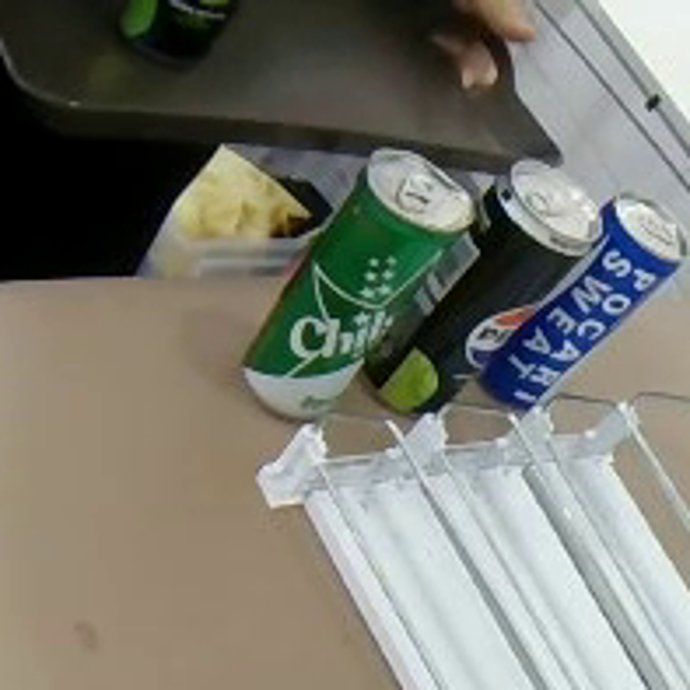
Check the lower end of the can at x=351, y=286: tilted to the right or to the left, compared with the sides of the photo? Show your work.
Ends: lower x=268, y=407; upper x=438, y=169
Result: to the left
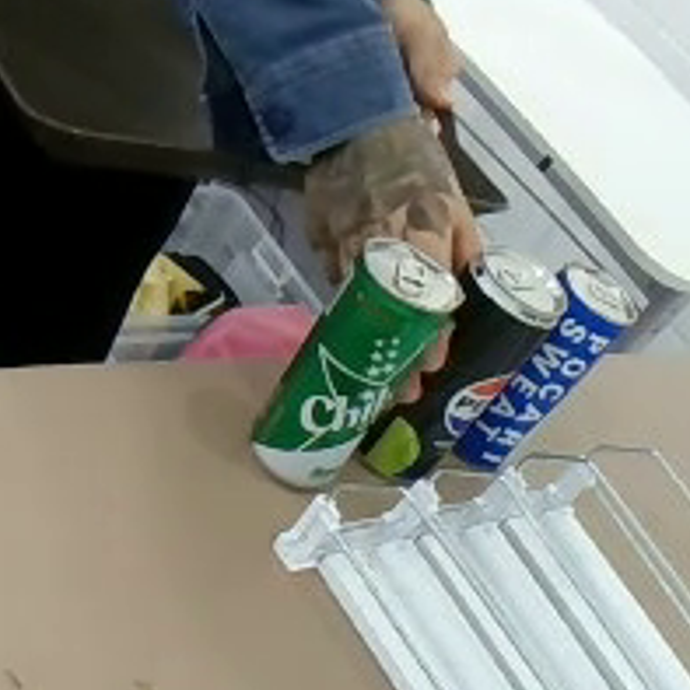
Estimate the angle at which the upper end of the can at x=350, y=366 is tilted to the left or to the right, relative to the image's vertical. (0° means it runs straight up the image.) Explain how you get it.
Ends: upper x=423, y=254; lower x=279, y=479
Result: 33 degrees to the right
